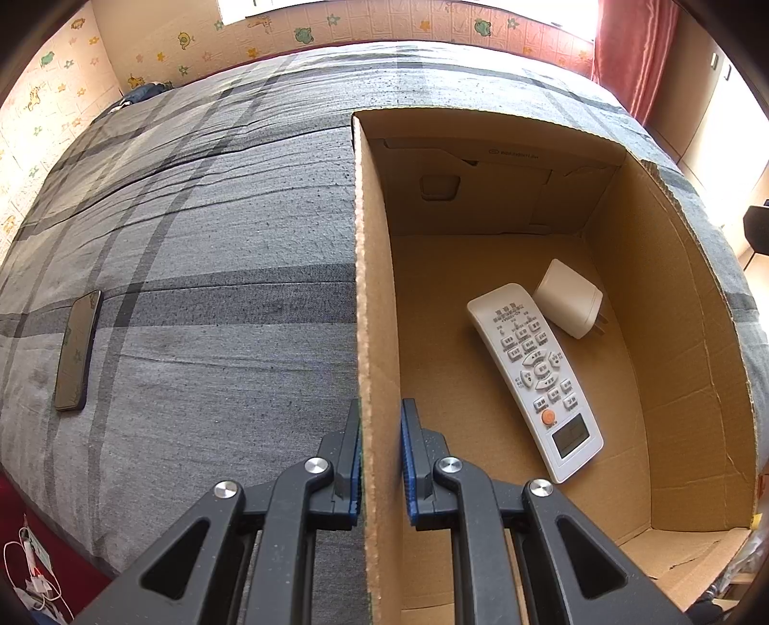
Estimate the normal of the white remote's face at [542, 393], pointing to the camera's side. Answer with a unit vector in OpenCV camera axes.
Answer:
(0.01, -0.40, -0.92)
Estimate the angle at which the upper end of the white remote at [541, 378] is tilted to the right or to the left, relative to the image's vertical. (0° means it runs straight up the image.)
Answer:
26 deg to the left
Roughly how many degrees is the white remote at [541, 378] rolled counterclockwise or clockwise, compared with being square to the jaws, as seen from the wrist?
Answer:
28 deg counterclockwise
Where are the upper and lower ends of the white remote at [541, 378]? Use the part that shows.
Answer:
[491, 288] and [580, 472]
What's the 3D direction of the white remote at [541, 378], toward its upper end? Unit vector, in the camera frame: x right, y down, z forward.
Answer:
(-0.41, -0.84, 0.36)
